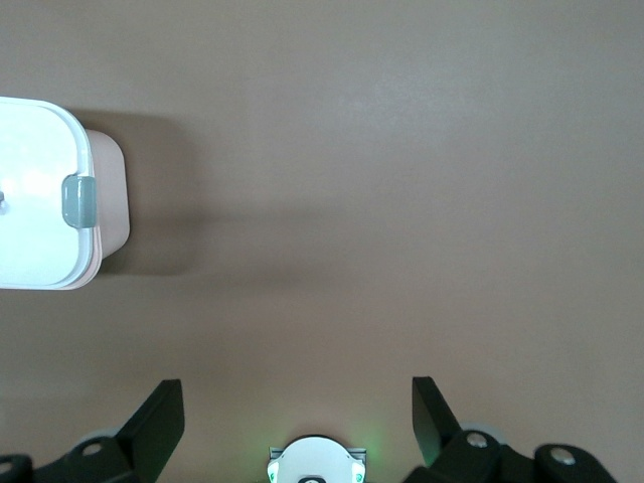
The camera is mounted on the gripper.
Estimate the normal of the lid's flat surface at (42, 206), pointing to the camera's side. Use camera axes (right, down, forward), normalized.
(0.02, 0.23, -0.97)

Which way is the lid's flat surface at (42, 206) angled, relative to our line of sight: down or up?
Down.

